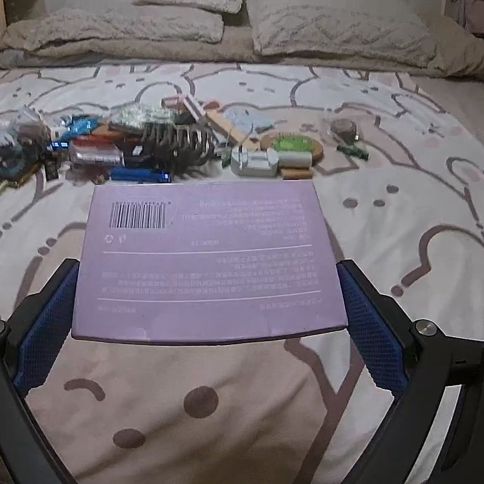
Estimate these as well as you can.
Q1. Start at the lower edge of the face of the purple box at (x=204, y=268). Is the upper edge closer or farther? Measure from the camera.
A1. farther

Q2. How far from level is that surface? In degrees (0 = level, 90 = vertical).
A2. 17°

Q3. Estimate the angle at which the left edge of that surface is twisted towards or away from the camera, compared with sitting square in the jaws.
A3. 0°

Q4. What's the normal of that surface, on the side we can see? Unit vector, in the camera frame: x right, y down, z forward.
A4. x=0.09, y=-0.45, z=-0.89

